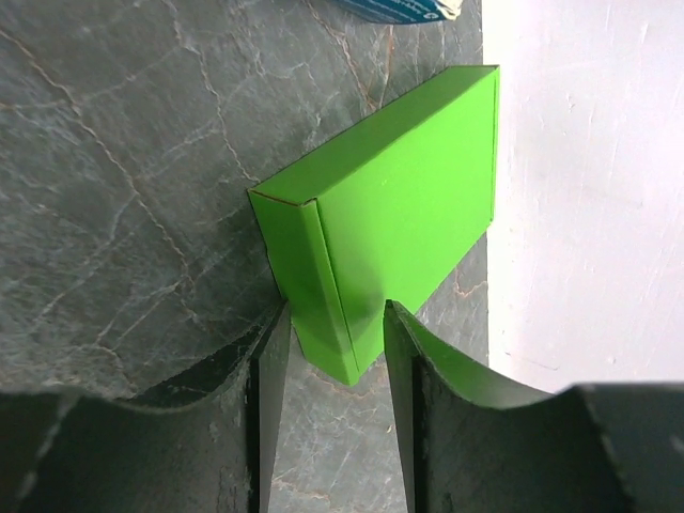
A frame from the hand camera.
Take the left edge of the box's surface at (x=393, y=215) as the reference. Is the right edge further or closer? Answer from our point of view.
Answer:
Further.
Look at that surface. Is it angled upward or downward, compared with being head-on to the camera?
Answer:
Down.
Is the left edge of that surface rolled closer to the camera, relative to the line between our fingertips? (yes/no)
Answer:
Yes.
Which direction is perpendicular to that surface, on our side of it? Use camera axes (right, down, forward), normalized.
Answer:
x=0.76, y=0.28, z=-0.59
